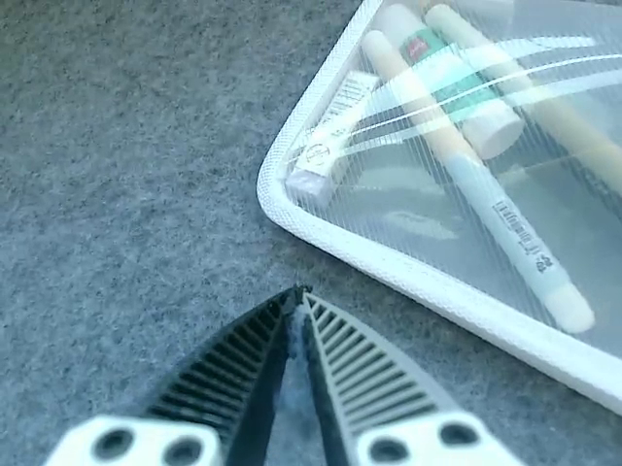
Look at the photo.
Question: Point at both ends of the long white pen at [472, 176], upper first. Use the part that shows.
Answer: [369, 32] and [583, 331]

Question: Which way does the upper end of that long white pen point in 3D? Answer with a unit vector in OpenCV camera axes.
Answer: [-0.38, -0.81, 0.45]

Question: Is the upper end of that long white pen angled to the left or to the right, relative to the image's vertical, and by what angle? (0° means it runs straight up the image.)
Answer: left by 36 degrees

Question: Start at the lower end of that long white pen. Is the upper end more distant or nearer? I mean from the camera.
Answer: more distant

